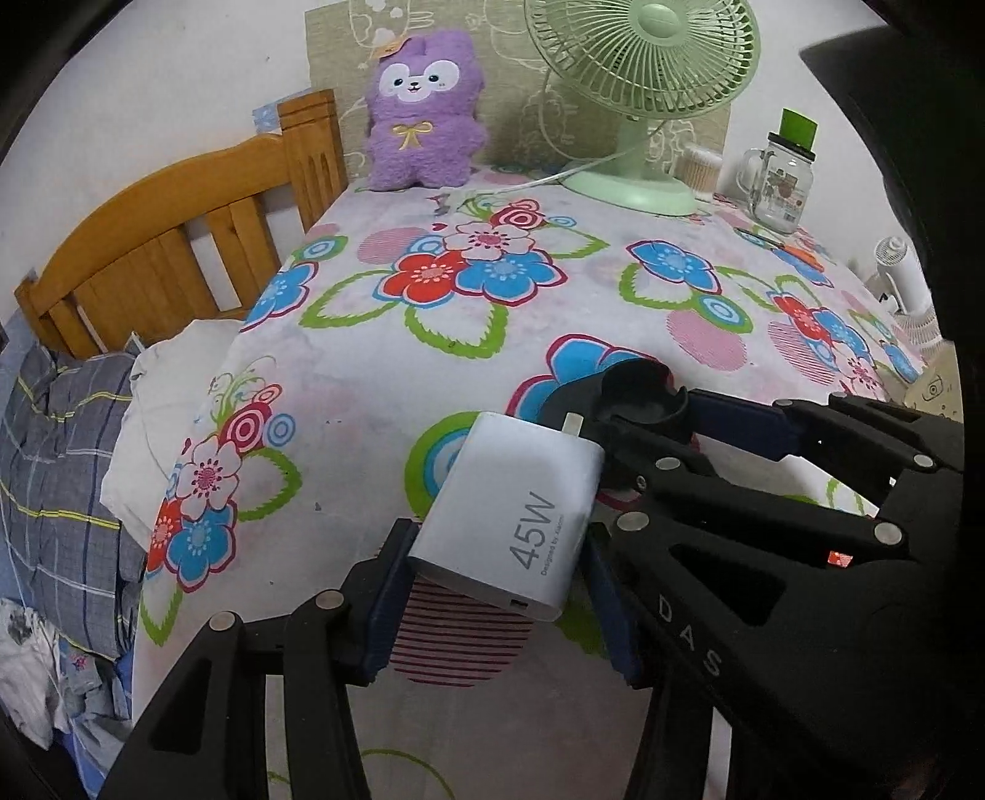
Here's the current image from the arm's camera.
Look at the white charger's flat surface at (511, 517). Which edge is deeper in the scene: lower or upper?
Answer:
The upper edge.
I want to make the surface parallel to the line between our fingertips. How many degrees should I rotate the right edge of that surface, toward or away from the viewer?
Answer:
Turn it toward the viewer by 1°.
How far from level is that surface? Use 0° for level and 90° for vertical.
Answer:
1°.
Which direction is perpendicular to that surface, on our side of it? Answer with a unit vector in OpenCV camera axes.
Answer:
[0.02, -0.65, -0.76]
